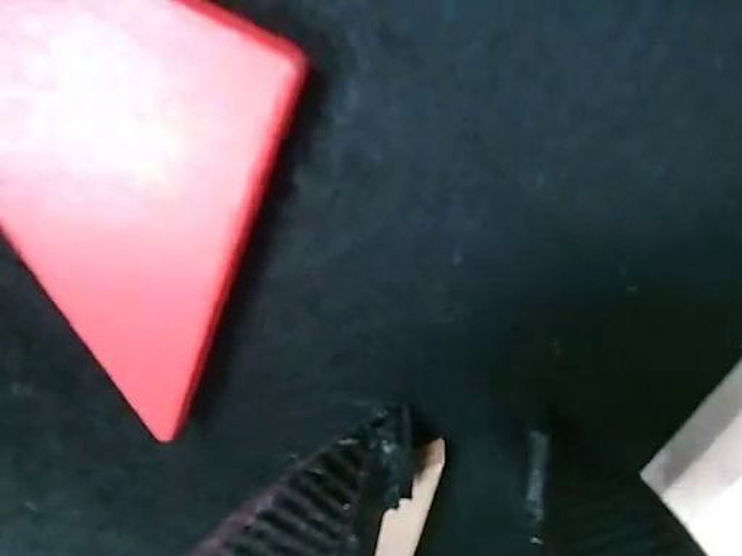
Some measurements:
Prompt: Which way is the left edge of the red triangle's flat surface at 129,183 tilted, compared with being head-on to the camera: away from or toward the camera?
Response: Away.

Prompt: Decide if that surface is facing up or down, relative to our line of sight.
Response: Down.

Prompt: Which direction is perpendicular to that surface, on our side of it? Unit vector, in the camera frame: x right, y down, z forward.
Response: x=-0.14, y=0.42, z=-0.90

